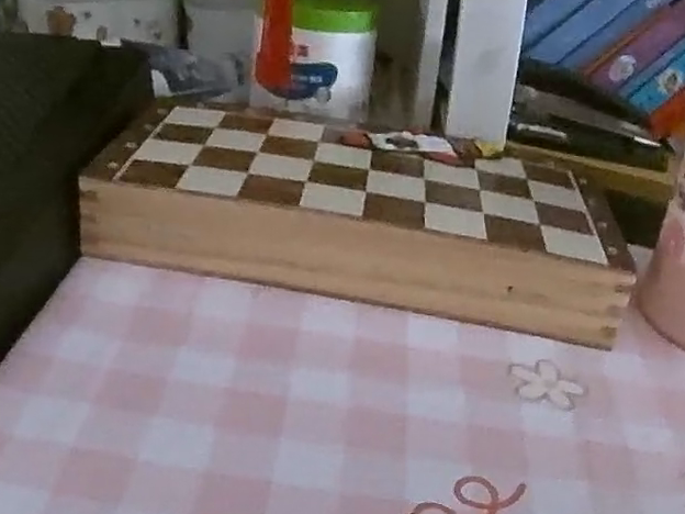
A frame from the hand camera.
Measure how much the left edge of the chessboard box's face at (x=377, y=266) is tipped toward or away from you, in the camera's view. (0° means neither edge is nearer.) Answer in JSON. {"direction": "away", "degrees": 2}
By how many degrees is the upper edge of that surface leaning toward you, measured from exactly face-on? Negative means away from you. 21
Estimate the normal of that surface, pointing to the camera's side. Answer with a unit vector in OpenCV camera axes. [-0.08, 0.35, -0.93]
